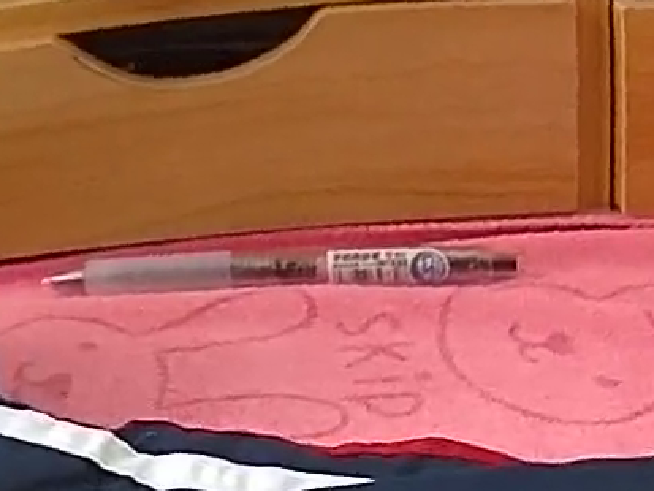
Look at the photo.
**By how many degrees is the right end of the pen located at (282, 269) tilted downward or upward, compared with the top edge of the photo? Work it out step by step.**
Ends: right (517, 265); left (46, 281)
Result: up by 2°

